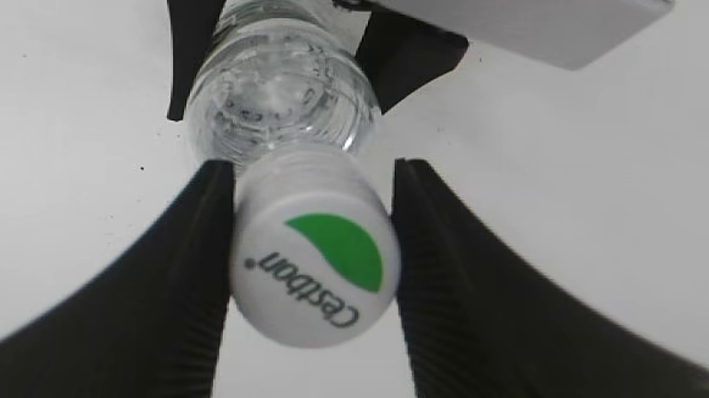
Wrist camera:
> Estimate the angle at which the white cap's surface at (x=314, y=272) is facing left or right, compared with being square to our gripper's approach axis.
2 degrees right
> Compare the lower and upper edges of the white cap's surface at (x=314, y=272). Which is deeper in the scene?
Lower
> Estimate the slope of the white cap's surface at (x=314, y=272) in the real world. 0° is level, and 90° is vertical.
4 degrees
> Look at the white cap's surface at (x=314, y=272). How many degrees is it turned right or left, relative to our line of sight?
3 degrees right
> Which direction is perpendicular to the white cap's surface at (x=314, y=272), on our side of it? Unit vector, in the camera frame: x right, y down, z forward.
x=0.11, y=0.42, z=-0.90
